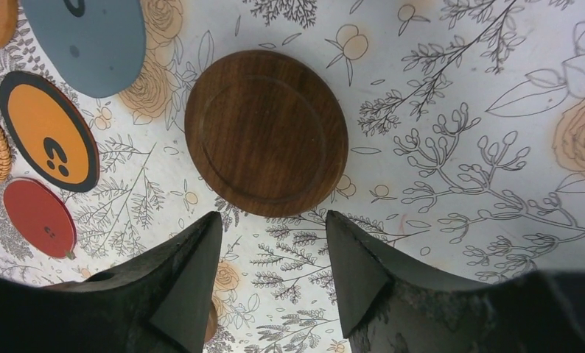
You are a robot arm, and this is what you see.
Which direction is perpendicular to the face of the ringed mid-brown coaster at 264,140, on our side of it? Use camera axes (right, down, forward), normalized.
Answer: [-0.29, 0.44, -0.85]
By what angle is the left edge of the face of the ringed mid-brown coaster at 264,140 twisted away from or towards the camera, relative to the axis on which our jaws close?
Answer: Away by 19°
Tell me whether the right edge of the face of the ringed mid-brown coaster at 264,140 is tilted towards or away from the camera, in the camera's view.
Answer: Towards
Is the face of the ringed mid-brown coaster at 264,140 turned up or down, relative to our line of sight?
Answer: Down
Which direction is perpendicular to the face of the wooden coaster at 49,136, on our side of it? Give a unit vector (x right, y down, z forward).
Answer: [-0.29, 0.43, -0.85]
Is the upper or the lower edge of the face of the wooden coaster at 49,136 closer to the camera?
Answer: Upper
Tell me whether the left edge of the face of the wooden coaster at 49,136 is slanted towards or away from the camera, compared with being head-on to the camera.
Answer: Away
